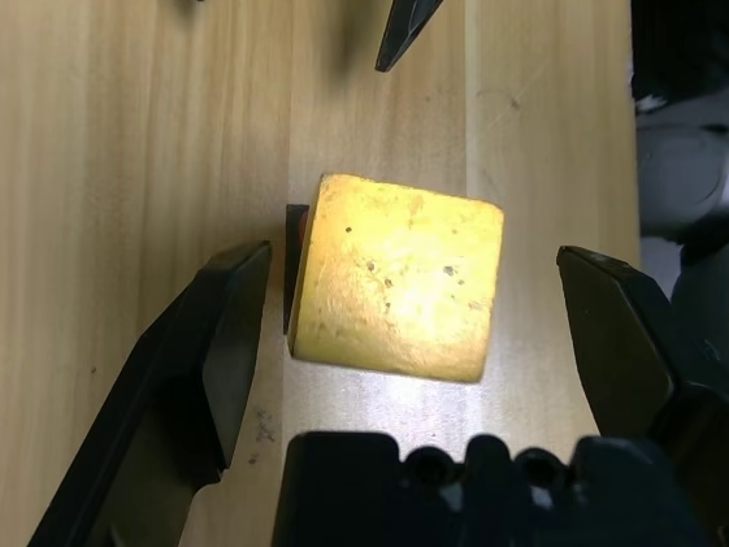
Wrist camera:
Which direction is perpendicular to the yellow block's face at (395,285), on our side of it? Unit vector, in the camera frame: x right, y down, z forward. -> (0.14, -0.02, -0.99)
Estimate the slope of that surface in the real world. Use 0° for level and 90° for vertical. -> 2°
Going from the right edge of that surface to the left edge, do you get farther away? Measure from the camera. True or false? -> False
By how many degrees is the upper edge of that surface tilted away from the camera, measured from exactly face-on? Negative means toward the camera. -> 0
